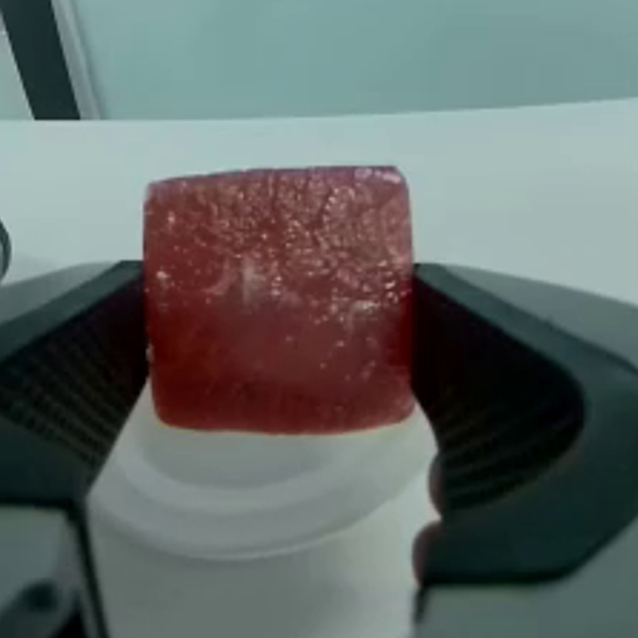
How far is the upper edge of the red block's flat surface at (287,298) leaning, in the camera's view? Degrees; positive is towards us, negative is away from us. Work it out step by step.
Normal (right, down, forward): (0.01, 0.27, -0.96)
Result: 13

